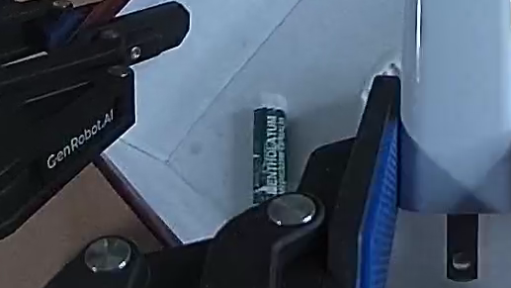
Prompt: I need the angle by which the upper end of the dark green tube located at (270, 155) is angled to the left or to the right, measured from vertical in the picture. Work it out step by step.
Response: Ends: upper (271, 105); lower (270, 206)
Result: 0°

